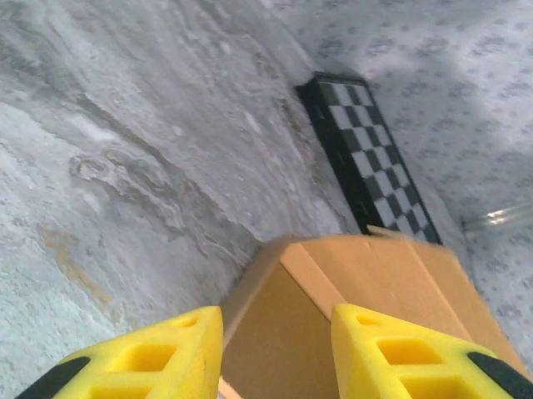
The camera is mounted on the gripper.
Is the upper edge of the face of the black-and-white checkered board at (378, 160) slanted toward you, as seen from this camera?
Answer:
No.
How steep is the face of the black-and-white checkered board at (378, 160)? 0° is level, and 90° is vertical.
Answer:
0 degrees.
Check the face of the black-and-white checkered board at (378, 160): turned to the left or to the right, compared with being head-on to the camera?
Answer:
Right.
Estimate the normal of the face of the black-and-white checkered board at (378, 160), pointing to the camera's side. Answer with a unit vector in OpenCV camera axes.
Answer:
[0.64, -0.34, -0.69]
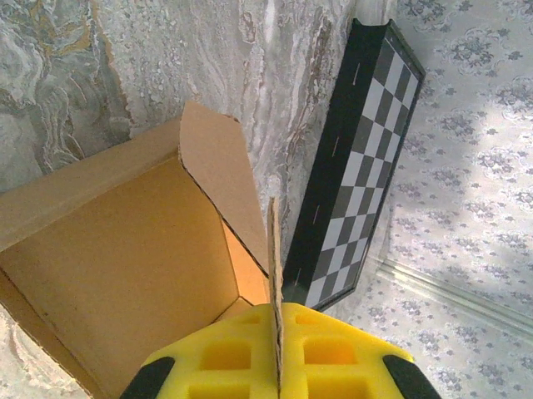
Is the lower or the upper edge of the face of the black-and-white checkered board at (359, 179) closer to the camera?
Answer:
Upper.
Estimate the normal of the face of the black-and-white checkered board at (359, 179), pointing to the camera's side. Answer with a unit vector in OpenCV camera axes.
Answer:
[0.77, 0.31, -0.56]
